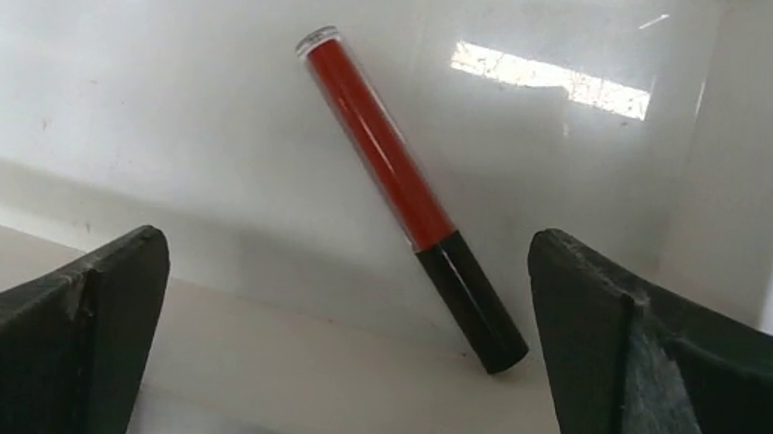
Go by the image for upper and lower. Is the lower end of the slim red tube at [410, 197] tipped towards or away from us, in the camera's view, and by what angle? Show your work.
Ends: lower [511, 367]; upper [311, 33]
Axis, upper to lower (right, down, forward): x=0.51, y=0.85, z=0.10
Result: Away from us by 6 degrees

